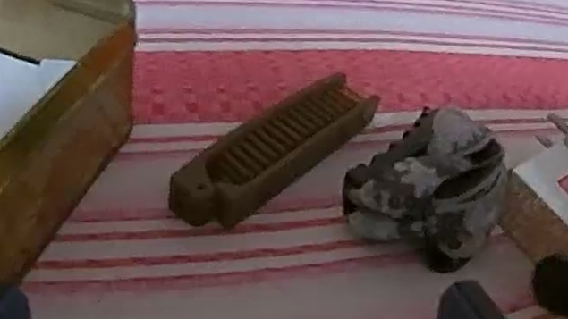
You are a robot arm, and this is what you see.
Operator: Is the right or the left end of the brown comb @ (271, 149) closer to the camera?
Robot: Left
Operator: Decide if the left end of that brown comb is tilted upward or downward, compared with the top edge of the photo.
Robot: Down
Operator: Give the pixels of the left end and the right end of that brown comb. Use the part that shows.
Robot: (175, 216) and (366, 82)
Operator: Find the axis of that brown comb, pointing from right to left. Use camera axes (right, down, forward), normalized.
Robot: x=-0.62, y=0.45, z=-0.64
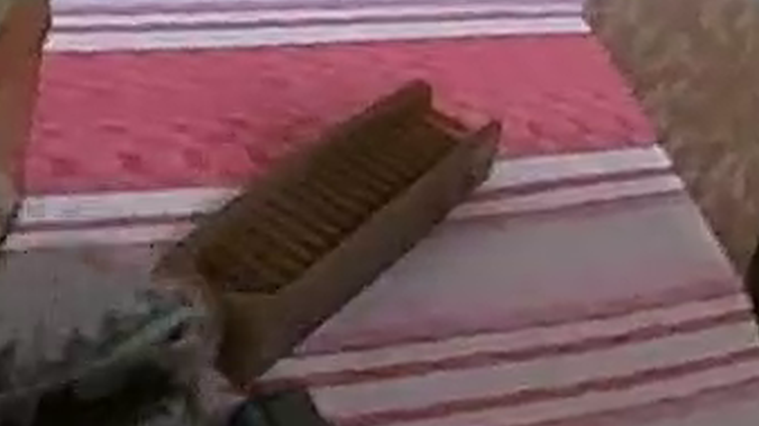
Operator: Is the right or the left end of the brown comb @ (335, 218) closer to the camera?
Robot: Left
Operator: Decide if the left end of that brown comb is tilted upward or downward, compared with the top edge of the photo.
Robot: Down
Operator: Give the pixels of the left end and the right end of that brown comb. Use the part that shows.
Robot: (190, 328) and (478, 105)
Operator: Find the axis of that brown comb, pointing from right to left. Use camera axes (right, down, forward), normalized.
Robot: x=-0.50, y=0.40, z=-0.77
